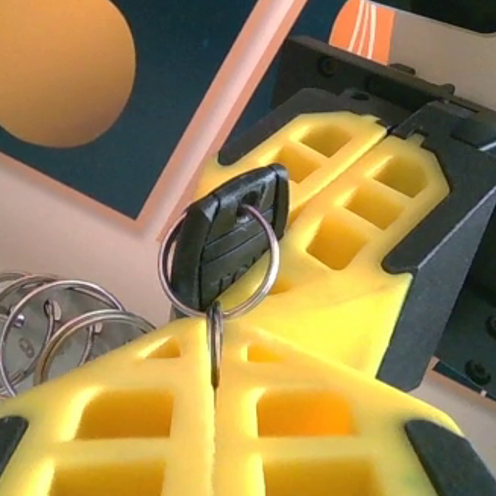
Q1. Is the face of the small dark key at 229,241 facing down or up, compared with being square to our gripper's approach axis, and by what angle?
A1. 1° down

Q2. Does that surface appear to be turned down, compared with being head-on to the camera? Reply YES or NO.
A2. YES

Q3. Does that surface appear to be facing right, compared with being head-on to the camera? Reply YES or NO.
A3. YES

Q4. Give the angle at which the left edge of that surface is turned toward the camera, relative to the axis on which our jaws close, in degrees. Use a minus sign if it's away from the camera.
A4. 44

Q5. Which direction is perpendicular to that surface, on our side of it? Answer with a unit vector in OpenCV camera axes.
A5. x=0.73, y=0.44, z=-0.52

